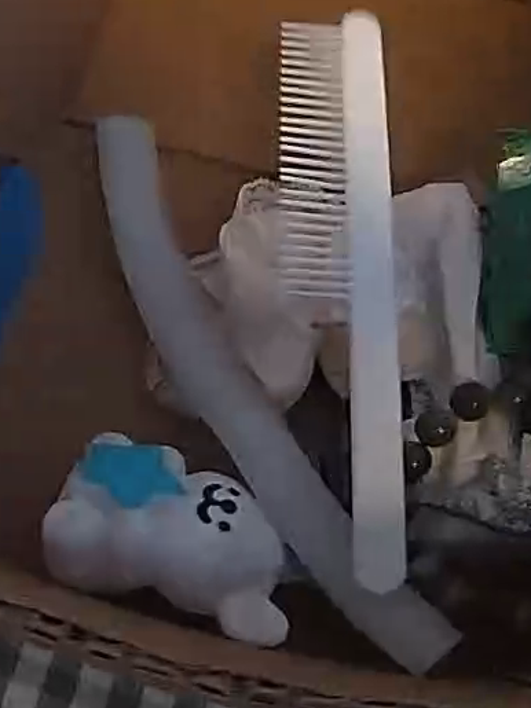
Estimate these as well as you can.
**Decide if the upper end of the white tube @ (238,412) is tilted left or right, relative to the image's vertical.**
Left

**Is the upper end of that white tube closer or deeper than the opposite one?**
Deeper

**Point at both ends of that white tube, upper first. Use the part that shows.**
(84,125) and (417,676)

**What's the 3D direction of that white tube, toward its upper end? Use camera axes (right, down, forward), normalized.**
[-0.48, -0.81, 0.33]

